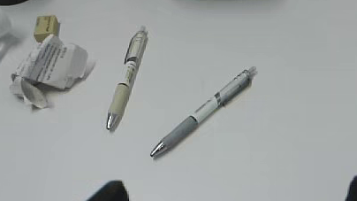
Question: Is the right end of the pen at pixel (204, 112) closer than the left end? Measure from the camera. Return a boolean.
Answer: false

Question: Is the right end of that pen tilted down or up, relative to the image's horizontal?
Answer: up

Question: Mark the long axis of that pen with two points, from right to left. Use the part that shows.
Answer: (256, 69) and (151, 156)

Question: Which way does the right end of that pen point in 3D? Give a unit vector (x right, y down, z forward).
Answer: x=0.73, y=-0.58, z=0.37

